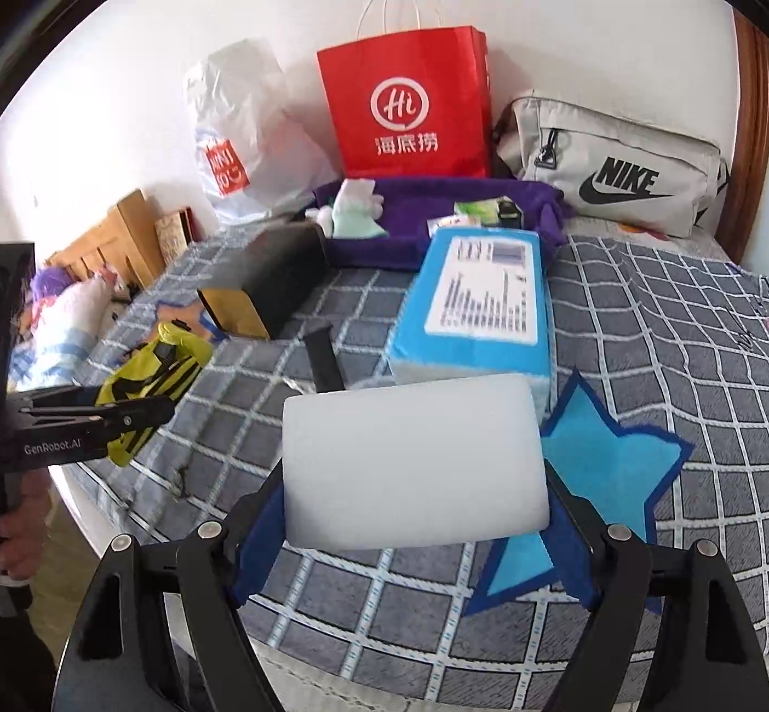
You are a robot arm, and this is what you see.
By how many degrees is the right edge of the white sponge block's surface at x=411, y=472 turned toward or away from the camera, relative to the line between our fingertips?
Toward by 4 degrees.

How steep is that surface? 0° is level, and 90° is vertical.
19 degrees.

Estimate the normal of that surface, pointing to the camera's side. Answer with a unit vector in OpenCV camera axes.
x=-0.15, y=-0.42, z=-0.89

